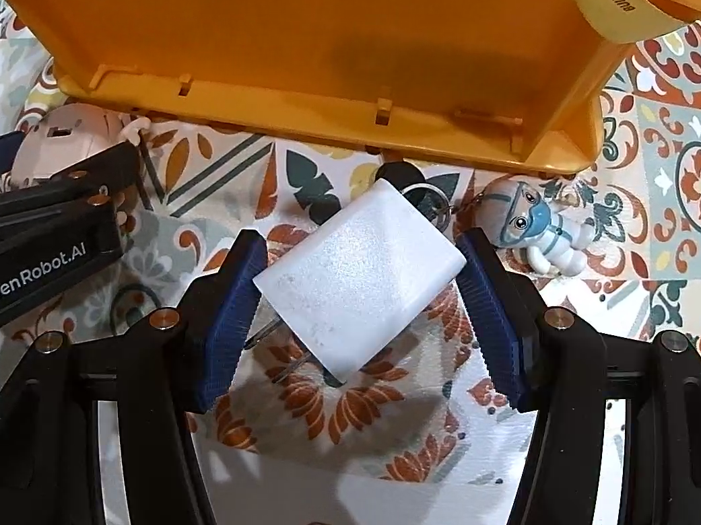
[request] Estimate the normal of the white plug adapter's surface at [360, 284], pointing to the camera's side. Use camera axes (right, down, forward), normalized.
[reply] x=-0.02, y=-0.18, z=-0.98
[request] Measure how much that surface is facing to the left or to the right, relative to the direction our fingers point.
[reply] 0 degrees
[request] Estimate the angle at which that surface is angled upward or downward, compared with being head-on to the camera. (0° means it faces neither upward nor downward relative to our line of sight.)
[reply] 7 degrees up
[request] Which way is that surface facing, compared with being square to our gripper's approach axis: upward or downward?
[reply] up
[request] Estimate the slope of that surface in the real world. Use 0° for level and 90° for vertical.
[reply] 2 degrees
